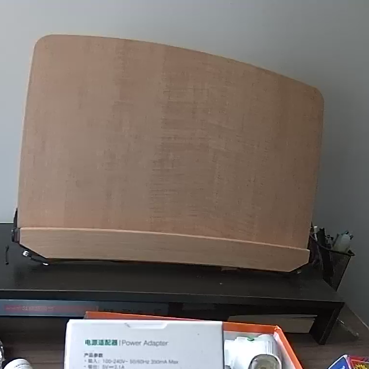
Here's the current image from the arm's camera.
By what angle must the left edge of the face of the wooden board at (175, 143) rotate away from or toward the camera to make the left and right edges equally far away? turn it 16 deg away from the camera
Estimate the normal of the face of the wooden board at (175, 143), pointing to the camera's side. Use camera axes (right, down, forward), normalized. (0.29, 0.00, -0.96)
